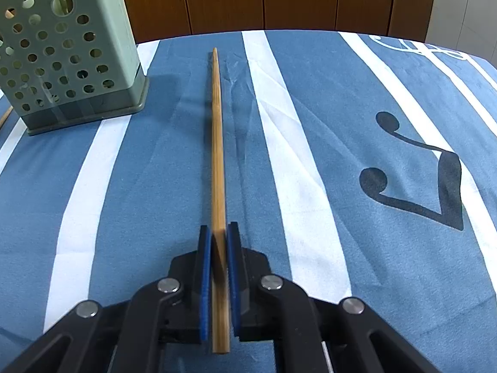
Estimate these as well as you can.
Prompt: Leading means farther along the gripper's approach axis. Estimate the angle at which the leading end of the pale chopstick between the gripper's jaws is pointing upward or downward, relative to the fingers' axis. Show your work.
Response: Ends: upper 215,48; lower 221,353
Axis, lower to upper (right, down, forward): [-0.09, -0.78, 0.62]
Fingers: [-0.11, -0.32, 0.94]
Result: Upward by 33 degrees

